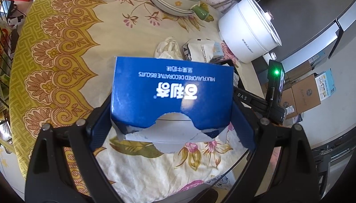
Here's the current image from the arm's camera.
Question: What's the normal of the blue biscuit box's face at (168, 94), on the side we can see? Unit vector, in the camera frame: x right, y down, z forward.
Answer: [0.12, 0.13, -0.98]

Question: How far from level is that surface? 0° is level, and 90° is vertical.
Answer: 33 degrees

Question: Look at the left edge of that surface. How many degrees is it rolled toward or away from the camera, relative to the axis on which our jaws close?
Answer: 4 degrees toward the camera

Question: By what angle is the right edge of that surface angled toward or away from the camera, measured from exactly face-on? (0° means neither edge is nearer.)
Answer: 3 degrees away from the camera

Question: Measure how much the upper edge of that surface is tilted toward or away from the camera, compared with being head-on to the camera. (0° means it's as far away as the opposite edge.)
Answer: 5 degrees toward the camera

